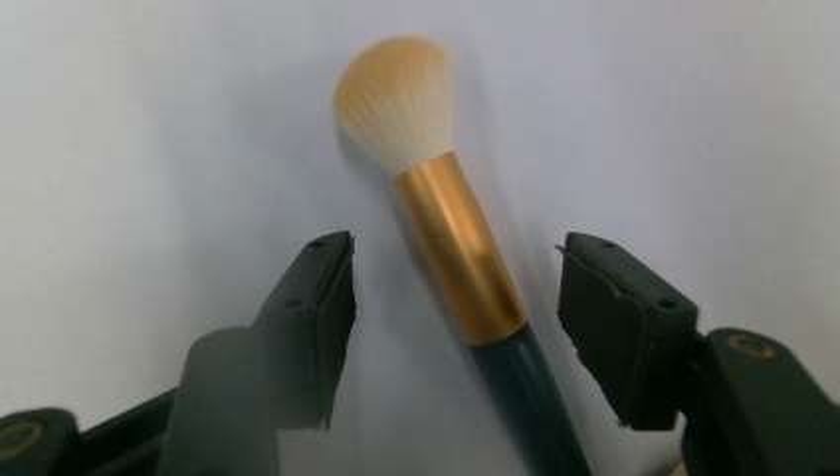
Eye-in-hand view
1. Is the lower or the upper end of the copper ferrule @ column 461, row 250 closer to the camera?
Upper.
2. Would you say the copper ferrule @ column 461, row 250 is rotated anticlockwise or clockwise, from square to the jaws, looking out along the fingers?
Anticlockwise.
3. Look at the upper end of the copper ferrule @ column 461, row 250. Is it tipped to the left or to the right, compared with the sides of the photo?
Left.
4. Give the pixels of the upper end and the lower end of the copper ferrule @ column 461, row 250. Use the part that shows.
column 420, row 165 and column 503, row 338
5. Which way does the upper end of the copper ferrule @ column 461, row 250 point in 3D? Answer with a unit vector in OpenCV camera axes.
x=-0.44, y=-0.89, z=-0.13
